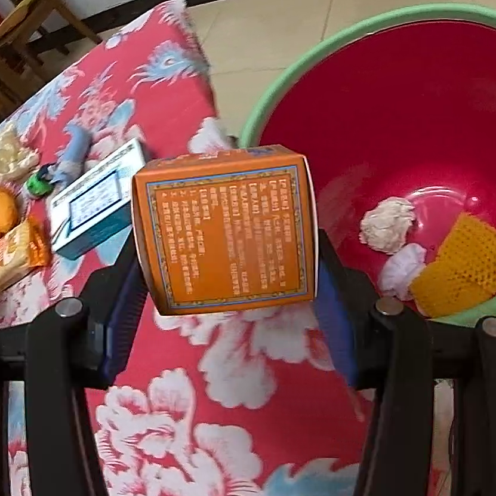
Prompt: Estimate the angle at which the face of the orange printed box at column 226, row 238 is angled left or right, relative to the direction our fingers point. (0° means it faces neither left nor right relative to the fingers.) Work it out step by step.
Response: Normal (right, down, forward): (0.04, 0.26, -0.96)
Fingers: (-0.05, -0.52, 0.85)
Result: left by 1 deg

